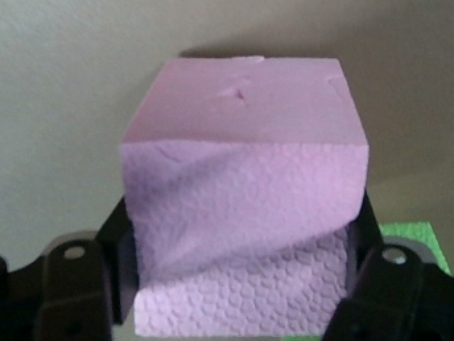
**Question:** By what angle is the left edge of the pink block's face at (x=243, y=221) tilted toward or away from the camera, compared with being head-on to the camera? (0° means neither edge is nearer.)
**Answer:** Away by 1 degree.

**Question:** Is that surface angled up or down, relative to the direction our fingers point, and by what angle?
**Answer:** Down by 11 degrees.

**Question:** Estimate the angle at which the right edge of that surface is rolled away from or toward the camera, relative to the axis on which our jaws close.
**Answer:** Away by 2 degrees.

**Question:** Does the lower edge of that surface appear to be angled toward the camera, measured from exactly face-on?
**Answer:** No.

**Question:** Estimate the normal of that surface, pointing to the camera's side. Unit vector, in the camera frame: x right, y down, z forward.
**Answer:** x=-0.05, y=0.52, z=-0.85

